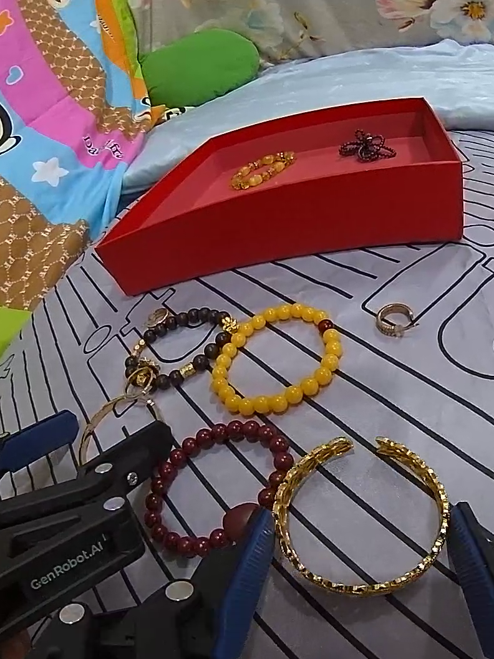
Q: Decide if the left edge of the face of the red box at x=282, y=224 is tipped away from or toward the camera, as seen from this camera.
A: away from the camera
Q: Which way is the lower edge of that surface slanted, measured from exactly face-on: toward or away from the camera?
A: away from the camera
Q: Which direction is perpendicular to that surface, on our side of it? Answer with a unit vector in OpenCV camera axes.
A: x=-0.22, y=0.73, z=-0.65
